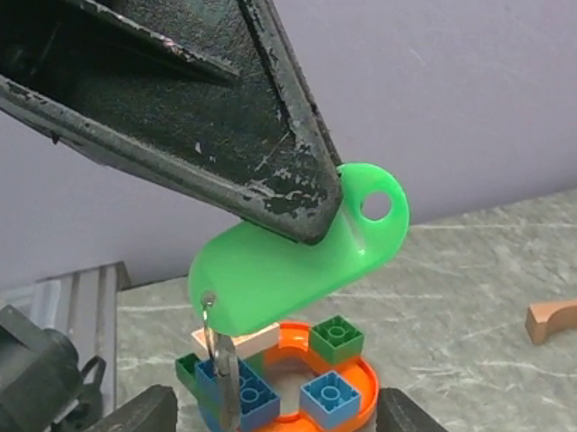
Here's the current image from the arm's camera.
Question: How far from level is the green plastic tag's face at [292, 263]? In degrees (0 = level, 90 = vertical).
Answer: 49°

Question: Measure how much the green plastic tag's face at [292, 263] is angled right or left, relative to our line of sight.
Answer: 12° left

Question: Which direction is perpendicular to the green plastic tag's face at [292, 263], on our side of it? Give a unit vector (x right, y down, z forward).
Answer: x=-0.21, y=-0.18, z=-0.96

